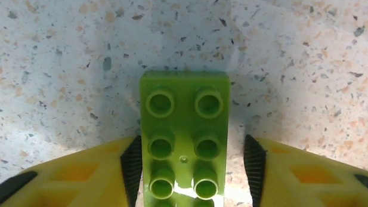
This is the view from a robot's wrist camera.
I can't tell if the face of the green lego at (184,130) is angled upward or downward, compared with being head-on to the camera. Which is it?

Down.

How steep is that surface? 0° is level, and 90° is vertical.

3 degrees.

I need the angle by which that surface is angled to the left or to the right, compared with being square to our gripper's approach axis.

2 degrees right.

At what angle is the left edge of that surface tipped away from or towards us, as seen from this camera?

1 degree away.

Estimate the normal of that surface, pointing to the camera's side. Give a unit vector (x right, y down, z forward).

[-0.01, 0.42, -0.91]

